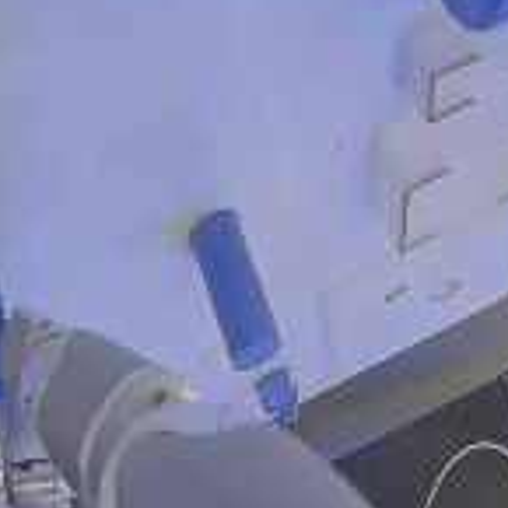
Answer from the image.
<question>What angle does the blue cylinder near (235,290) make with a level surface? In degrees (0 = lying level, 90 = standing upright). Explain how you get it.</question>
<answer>Ends: upper (207,218); lower (261,362)
Axis, lower to upper (right, down, forward): (-0.38, -0.76, 0.53)
Up: (0.43, 0.76, -0.48)
Result: 86°</answer>
